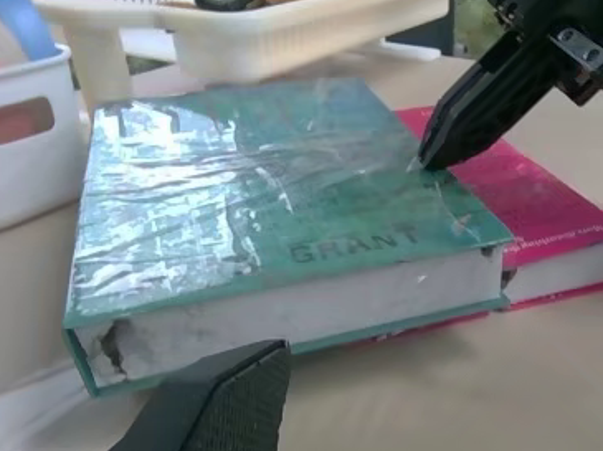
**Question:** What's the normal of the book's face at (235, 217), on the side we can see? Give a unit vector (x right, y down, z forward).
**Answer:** x=-0.07, y=-0.89, z=-0.45

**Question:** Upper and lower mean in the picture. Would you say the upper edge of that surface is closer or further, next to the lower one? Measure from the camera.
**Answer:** further

